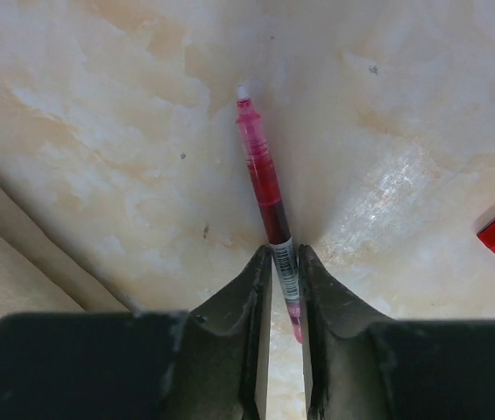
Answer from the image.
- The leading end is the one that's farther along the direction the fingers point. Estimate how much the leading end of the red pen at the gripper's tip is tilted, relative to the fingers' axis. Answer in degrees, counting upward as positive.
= 67
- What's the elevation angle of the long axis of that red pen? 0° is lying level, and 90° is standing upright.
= 0 degrees
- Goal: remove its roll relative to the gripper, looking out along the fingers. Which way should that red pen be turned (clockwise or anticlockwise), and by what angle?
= Turn it clockwise by 12 degrees
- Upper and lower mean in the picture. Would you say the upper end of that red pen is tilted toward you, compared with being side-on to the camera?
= Yes
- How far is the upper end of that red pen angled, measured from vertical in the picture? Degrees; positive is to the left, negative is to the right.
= 14
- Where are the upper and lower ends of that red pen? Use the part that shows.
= (240, 85) and (304, 341)
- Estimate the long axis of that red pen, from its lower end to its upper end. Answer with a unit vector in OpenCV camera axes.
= x=-0.25, y=-0.88, z=-0.41
